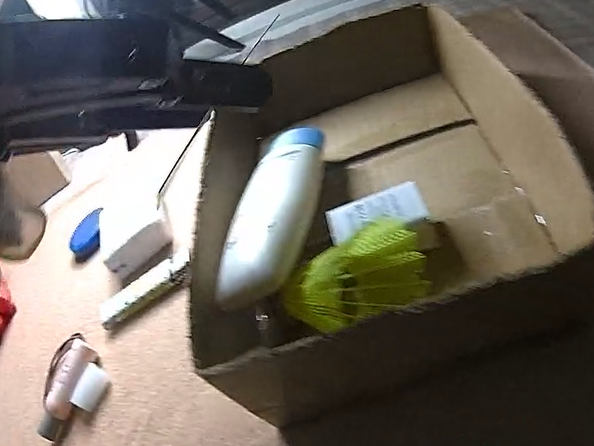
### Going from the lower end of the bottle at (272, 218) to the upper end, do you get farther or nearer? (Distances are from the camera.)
Farther.

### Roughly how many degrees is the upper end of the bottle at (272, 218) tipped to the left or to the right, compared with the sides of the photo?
To the right by 19°.

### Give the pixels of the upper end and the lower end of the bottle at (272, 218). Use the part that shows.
(308, 125) and (242, 314)

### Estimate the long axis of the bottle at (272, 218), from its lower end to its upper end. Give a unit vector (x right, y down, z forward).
[0.19, -0.66, 0.72]

